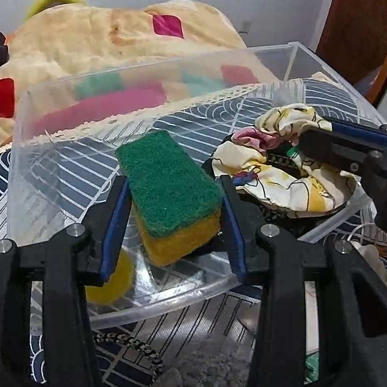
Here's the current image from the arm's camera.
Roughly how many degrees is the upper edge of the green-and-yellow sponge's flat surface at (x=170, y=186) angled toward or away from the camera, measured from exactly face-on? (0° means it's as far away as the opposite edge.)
Away by 41°
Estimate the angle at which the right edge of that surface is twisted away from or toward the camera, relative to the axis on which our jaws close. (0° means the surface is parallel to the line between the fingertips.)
Toward by 3°
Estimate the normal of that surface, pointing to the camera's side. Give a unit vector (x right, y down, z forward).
x=0.00, y=-0.64, z=-0.77
